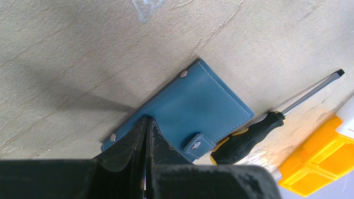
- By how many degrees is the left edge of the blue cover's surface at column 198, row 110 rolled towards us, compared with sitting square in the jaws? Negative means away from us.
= 9
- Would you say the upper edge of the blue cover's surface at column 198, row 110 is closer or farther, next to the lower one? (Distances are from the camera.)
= Closer
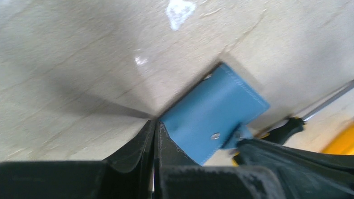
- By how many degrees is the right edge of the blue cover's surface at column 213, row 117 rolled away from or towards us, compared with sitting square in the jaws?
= Away by 16°
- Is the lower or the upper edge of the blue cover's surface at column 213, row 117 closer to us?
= Upper
